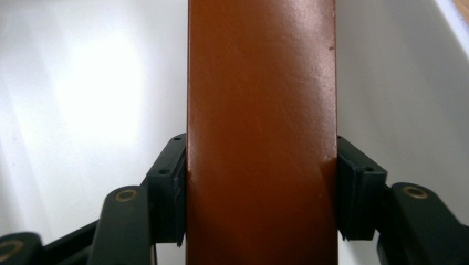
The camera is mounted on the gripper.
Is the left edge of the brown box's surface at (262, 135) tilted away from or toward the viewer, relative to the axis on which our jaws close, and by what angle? Toward by 1 degree
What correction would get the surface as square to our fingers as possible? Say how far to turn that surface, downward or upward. Turn it down by 22 degrees
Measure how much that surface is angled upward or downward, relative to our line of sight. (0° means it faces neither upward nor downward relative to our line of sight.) Up by 3 degrees
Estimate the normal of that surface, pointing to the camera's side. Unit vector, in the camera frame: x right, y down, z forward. [0.02, -0.07, -1.00]
